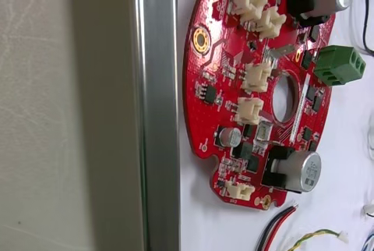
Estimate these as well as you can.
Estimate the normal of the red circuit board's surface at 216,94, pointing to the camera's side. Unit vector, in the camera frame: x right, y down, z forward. [0.60, -0.05, -0.80]
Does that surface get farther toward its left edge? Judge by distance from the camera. Nope.
